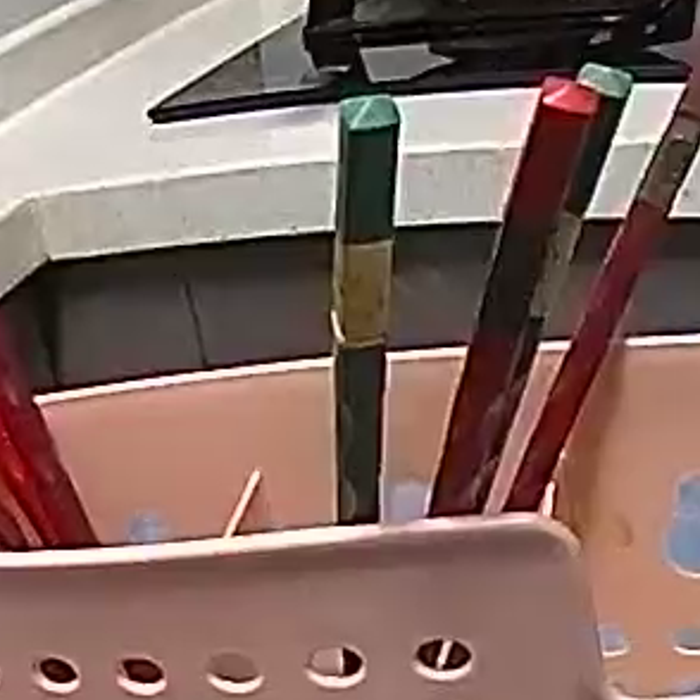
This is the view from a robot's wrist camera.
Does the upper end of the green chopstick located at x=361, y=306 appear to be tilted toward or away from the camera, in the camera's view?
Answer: toward
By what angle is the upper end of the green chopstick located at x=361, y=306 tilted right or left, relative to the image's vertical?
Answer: 2 deg right
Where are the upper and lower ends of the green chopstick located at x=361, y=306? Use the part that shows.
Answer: x=371, y=91 and x=358, y=523
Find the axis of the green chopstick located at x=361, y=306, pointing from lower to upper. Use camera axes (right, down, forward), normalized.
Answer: [-0.01, -0.69, -0.72]
